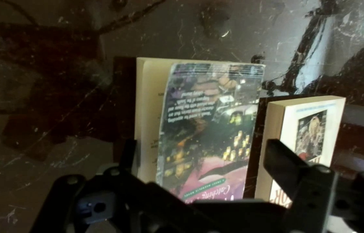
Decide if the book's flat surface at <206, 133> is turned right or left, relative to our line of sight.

right

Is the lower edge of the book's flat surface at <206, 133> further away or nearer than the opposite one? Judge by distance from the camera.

further away

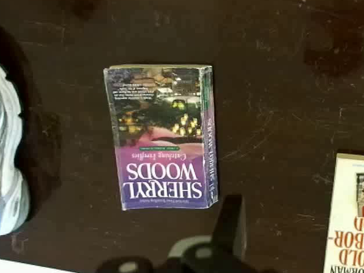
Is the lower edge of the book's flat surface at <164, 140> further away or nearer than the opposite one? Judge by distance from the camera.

further away

